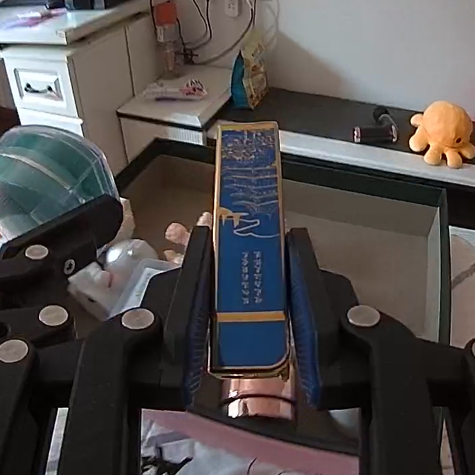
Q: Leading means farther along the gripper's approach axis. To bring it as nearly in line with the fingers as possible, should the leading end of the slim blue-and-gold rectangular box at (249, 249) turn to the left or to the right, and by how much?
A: Turn it to the right by 1°.
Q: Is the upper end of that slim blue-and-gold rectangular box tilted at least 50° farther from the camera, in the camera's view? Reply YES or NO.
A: NO
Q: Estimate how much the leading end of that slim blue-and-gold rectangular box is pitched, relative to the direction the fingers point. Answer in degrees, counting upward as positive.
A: 31
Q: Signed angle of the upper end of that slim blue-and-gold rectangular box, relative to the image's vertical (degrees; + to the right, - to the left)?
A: -1
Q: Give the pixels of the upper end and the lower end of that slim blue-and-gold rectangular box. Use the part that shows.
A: (247, 122) and (251, 376)
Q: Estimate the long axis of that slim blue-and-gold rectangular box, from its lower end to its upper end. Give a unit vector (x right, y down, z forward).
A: [0.00, -0.86, 0.51]
